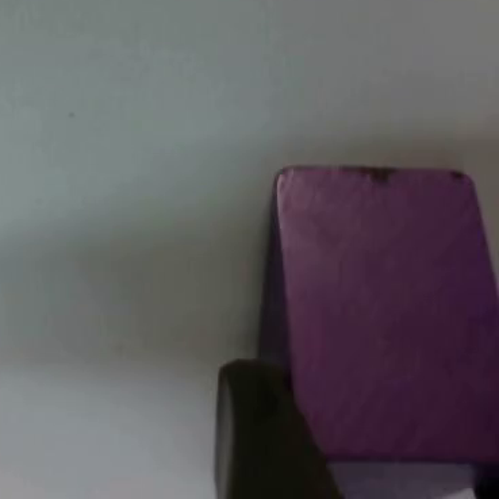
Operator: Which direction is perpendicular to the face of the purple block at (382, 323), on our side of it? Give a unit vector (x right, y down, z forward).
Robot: x=0.18, y=-0.35, z=-0.92
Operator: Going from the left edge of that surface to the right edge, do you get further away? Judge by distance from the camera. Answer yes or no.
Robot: yes
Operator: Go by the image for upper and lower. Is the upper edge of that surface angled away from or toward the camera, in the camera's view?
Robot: away
